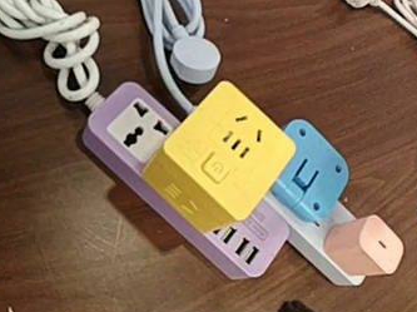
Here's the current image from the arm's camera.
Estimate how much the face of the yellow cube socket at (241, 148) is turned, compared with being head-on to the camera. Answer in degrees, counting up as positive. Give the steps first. Normal (right, down, forward): [0.34, -0.29, -0.90]
Result: 20
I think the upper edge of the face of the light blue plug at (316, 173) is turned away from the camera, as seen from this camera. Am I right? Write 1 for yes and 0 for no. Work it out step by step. Normal (right, down, forward): [0.35, -0.23, -0.91]
Result: 1
